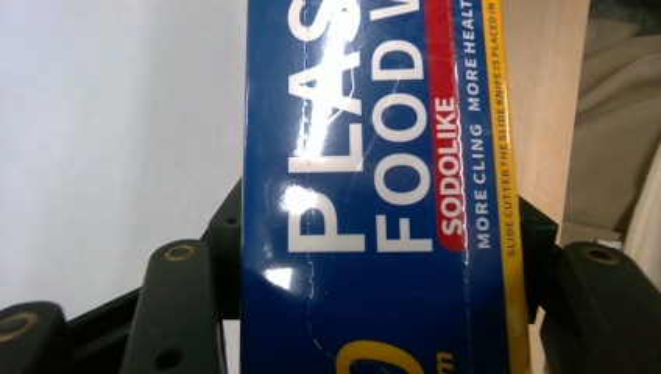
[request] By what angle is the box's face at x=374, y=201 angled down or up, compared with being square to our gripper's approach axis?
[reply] 28 deg up.
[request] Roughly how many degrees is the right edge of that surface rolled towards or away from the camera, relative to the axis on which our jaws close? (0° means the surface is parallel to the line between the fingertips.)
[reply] 5 deg towards the camera.
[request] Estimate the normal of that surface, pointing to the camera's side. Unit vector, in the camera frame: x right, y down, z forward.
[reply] x=-0.09, y=-0.16, z=-0.98
